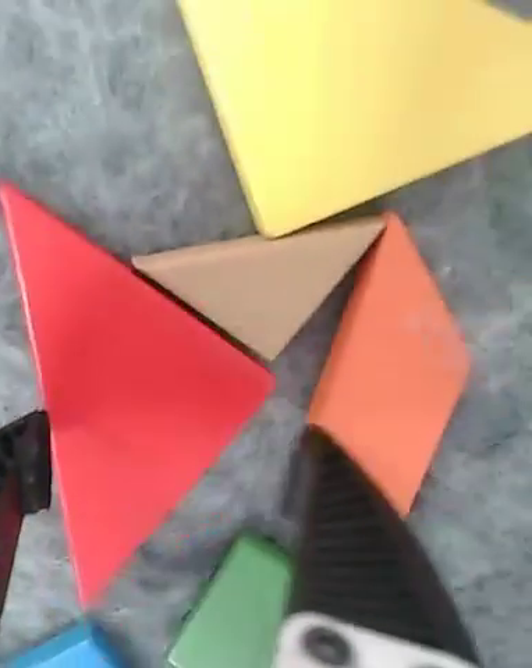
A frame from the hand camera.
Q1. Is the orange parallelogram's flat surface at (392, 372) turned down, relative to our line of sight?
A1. Yep

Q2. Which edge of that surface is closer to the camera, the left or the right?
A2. Left

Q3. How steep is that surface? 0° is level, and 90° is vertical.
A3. 3°

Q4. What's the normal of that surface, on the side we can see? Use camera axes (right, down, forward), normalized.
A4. x=0.25, y=0.26, z=-0.93

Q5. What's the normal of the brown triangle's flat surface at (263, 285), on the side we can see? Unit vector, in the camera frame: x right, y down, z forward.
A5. x=0.24, y=0.48, z=-0.84

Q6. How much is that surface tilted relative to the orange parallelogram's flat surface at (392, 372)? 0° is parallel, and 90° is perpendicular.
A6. 14°

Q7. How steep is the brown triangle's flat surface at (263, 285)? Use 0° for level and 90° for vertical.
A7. 12°

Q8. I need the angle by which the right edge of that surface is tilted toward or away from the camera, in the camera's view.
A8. Away by 15°

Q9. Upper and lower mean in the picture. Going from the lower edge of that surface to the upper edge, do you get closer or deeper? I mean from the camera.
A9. Closer

